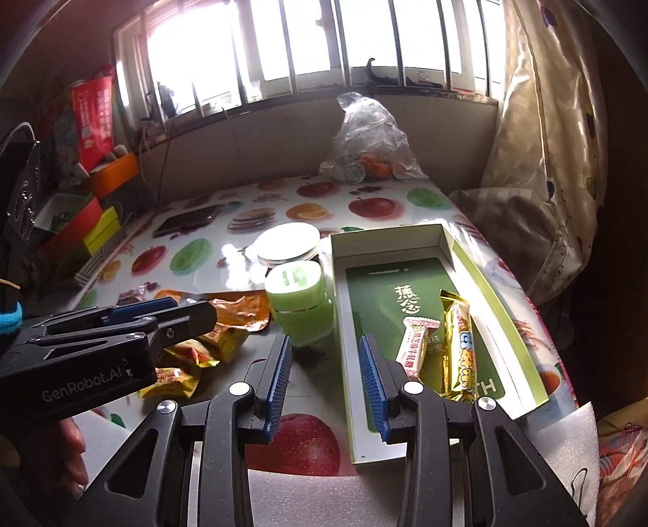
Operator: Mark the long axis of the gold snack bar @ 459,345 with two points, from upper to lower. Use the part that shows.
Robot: 454,287 and 458,403
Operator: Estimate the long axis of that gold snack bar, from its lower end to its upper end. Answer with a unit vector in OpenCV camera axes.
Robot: [0.28, -0.62, 0.73]
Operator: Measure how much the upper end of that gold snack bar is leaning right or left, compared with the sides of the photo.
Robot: 2° left
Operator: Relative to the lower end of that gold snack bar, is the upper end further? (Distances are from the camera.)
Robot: Yes
